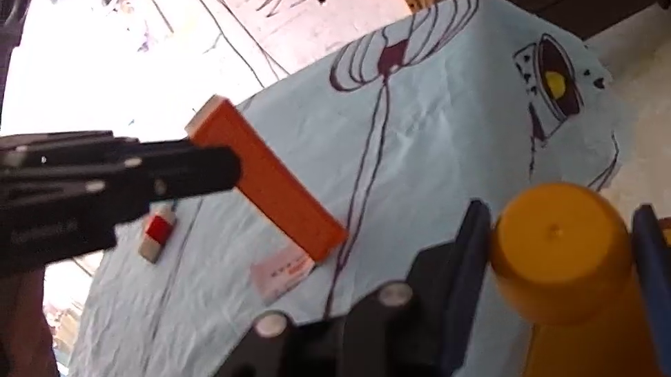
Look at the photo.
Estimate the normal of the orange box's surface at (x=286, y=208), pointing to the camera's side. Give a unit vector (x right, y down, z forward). (0.29, 0.43, -0.86)
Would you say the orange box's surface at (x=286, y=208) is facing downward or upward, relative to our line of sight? Down
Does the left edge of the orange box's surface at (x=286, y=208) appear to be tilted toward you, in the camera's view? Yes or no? Yes
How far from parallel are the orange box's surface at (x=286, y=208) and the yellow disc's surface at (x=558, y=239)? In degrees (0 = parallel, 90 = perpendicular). 73°
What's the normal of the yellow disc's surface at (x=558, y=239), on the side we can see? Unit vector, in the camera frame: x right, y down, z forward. (-0.54, -0.43, -0.73)
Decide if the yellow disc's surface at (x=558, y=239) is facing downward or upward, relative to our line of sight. Up
